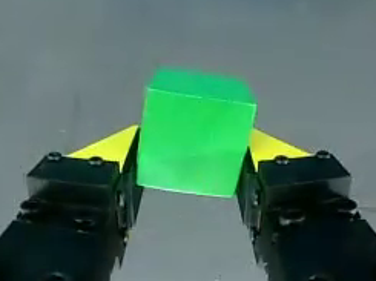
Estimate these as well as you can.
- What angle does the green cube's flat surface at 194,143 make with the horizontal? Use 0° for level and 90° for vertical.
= 9°
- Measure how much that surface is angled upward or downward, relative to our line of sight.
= Down by 27°
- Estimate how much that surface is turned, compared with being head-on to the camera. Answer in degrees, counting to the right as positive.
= -1
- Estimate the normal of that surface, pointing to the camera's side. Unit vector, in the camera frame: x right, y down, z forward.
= x=-0.04, y=0.45, z=-0.89
